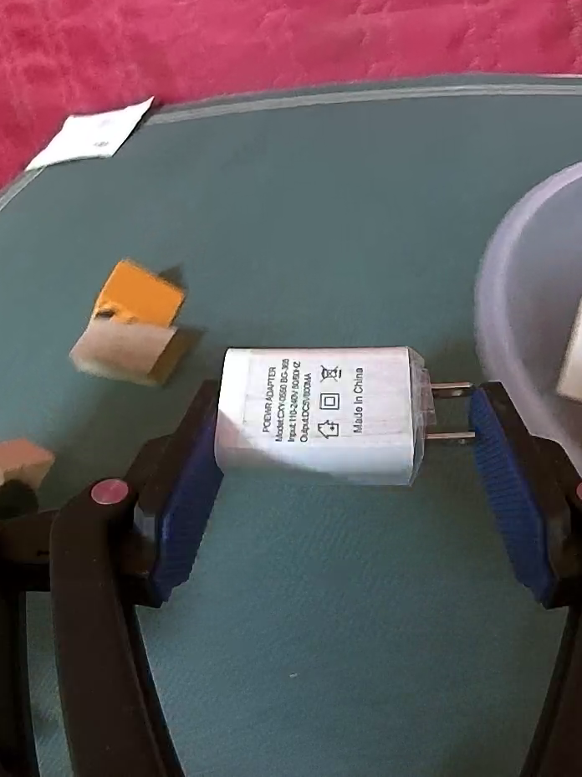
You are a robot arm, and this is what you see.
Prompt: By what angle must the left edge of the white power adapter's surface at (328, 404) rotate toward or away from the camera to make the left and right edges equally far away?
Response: Turn it 6 degrees toward the camera

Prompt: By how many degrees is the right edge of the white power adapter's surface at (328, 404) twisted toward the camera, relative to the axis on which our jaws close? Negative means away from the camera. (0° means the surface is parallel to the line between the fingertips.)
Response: 4

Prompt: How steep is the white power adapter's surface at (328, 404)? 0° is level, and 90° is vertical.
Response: 16 degrees

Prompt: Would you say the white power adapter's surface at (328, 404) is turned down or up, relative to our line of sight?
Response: Up

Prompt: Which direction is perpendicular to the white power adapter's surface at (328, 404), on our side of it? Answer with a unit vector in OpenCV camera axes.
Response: [-0.16, -0.38, -0.91]

